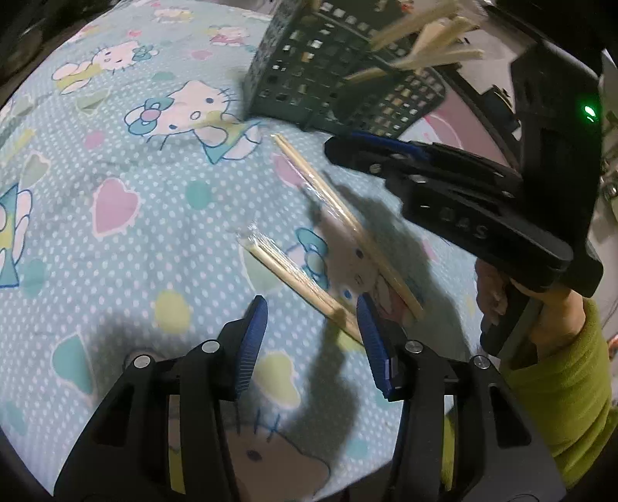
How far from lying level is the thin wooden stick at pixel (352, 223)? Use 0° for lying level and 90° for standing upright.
0°.
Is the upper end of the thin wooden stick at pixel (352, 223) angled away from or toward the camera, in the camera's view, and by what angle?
3° toward.
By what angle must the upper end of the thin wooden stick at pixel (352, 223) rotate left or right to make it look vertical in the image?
Turn it 39° right.
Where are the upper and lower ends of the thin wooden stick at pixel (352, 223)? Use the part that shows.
(275, 134) and (422, 317)
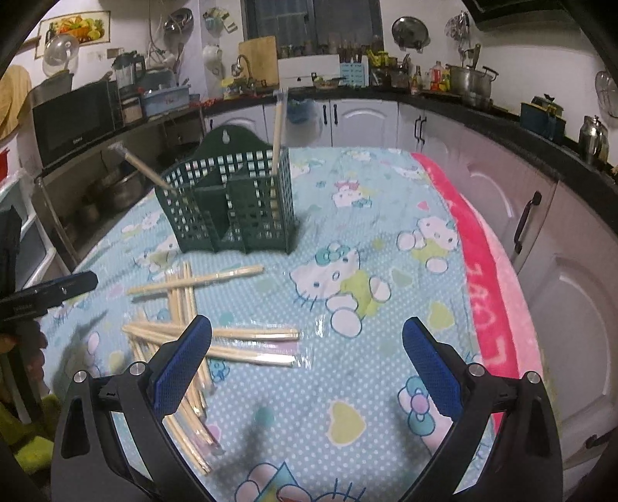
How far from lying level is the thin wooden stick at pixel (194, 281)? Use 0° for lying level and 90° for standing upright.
4°.
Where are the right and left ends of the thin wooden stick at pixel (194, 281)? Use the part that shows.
(264, 268) and (126, 292)
